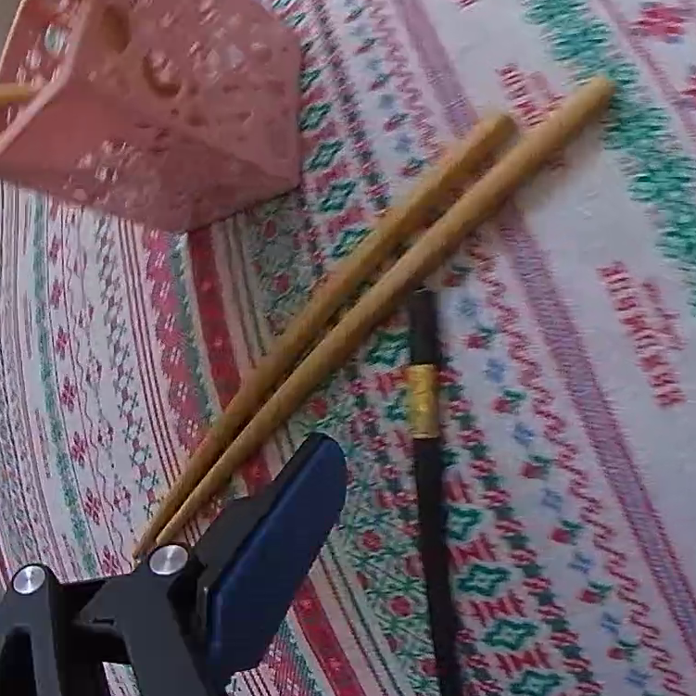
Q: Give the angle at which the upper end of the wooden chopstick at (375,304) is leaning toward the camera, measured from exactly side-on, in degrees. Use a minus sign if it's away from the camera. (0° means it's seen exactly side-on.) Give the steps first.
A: Ends: upper (613,84); lower (162,541)
Axis, lower to upper (right, down, forward): [0.65, -0.65, -0.41]
Result: 27
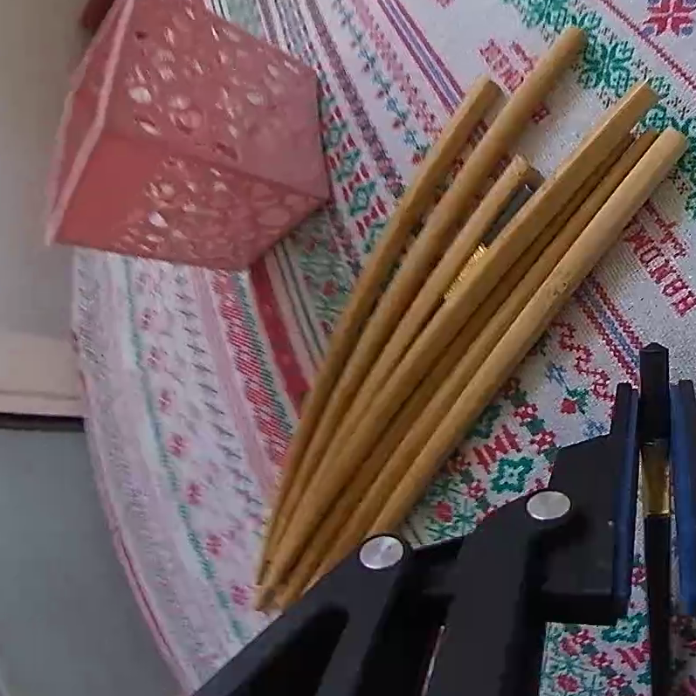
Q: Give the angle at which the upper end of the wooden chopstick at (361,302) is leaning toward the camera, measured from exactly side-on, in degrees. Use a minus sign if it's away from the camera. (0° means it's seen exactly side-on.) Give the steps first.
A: Ends: upper (491,80); lower (267,539)
Axis, lower to upper (right, down, forward): [0.41, -0.81, -0.42]
Result: 26
